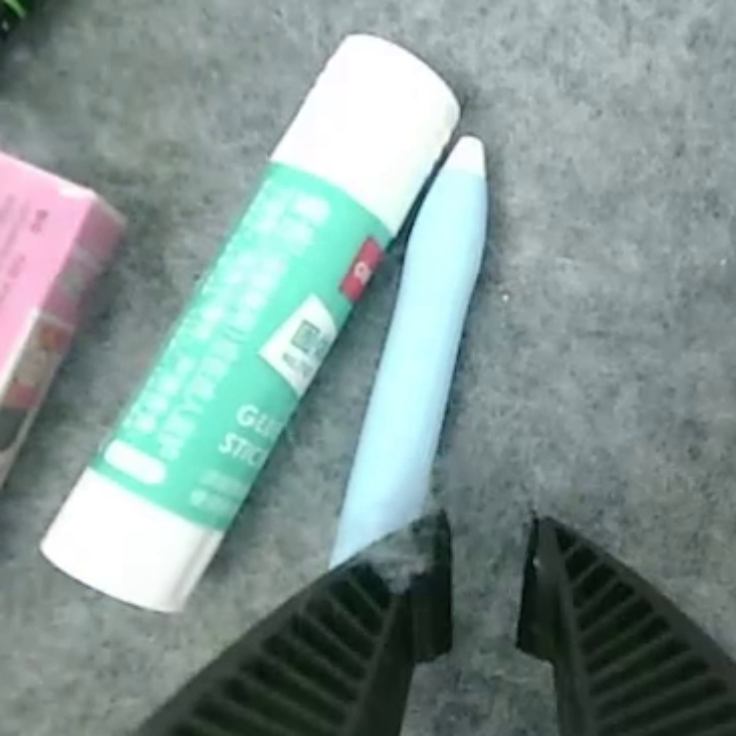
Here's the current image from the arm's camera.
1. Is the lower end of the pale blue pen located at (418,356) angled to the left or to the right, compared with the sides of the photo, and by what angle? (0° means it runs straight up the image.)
14° to the left.
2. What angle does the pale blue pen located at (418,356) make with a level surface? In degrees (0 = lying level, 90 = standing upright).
1°.
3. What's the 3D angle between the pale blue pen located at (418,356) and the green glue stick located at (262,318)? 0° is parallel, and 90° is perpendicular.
14°.
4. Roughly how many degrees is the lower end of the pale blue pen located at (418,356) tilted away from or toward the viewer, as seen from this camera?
7° toward the viewer.
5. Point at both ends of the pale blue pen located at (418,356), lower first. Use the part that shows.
(363,573) and (473,137)
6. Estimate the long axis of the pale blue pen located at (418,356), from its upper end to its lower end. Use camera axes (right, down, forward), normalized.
(-0.25, 0.96, -0.09)
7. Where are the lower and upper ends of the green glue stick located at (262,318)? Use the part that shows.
(104,592) and (411,54)
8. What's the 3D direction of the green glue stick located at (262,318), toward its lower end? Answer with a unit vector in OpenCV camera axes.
(-0.47, 0.88, -0.10)
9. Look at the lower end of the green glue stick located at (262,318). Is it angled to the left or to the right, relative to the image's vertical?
To the left.
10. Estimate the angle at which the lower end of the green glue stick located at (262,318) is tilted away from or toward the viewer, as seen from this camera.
6° toward the viewer.
